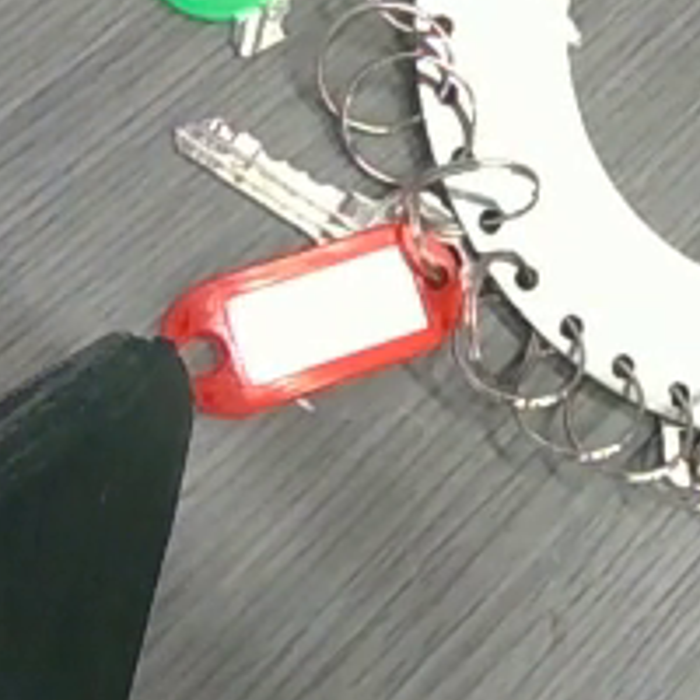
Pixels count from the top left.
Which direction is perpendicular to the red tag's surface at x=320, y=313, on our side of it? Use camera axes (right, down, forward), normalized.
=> [0.23, -0.05, -0.97]
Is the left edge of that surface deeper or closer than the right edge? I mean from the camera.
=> Closer
